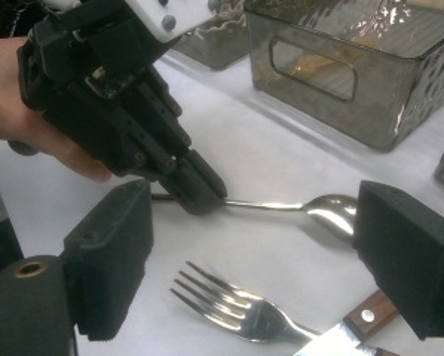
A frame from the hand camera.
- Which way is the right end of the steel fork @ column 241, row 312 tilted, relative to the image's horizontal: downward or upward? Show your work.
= Ends: right column 315, row 344; left column 173, row 282
Result: Down
